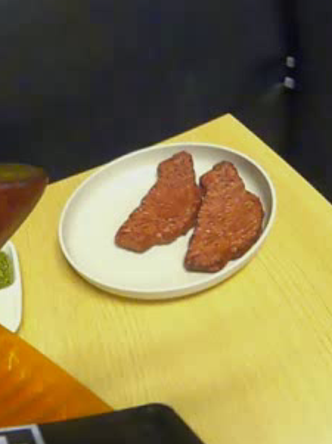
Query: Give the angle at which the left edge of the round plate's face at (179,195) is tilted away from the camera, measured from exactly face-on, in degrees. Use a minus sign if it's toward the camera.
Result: 16
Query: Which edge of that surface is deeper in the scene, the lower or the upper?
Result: the upper edge
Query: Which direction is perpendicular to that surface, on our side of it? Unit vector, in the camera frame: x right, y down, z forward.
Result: [-0.23, -0.57, -0.79]
